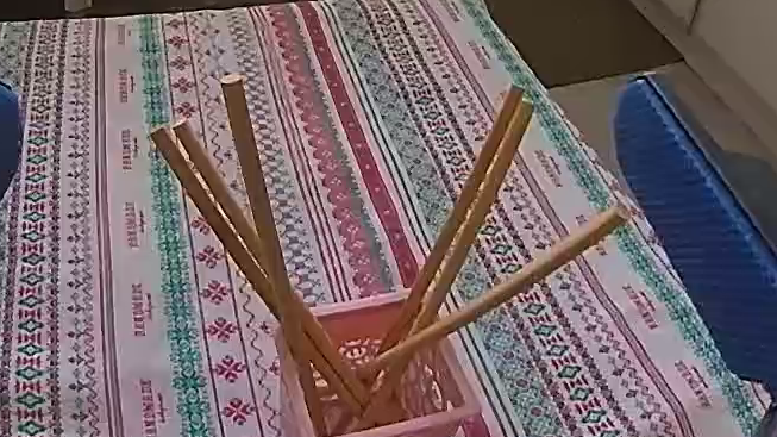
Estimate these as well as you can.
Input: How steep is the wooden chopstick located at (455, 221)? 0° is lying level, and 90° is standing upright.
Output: 53 deg
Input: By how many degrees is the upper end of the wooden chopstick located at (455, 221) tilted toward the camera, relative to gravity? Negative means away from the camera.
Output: -36
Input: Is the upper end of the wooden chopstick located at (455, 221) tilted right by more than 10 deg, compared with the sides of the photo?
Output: Yes
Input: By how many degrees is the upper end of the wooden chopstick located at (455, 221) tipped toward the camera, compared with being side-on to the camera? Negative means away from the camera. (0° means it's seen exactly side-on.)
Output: 14
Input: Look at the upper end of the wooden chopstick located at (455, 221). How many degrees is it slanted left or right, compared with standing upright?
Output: Right by 9 deg
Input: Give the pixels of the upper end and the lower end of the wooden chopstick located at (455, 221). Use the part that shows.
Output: (516, 87) and (386, 351)
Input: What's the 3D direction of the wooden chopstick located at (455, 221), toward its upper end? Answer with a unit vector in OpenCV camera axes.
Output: [0.40, -0.88, -0.27]
